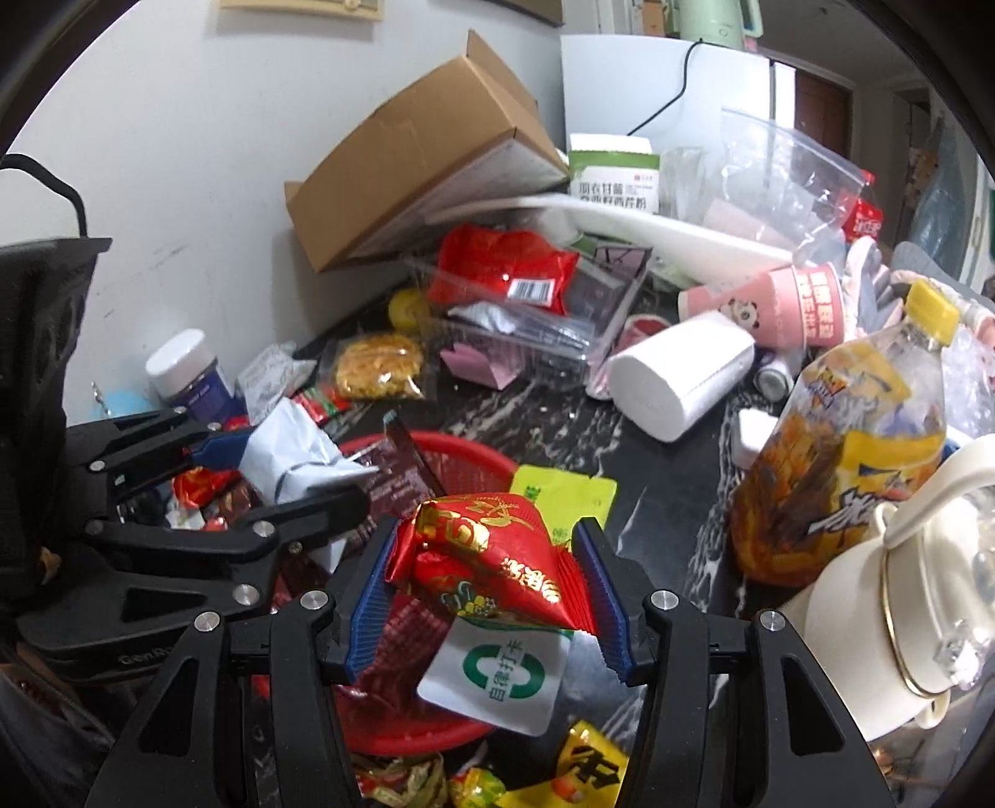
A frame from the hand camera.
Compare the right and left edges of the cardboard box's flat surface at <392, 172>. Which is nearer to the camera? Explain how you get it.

Normal (right, down, forward): x=-0.30, y=0.47, z=-0.83
Result: right

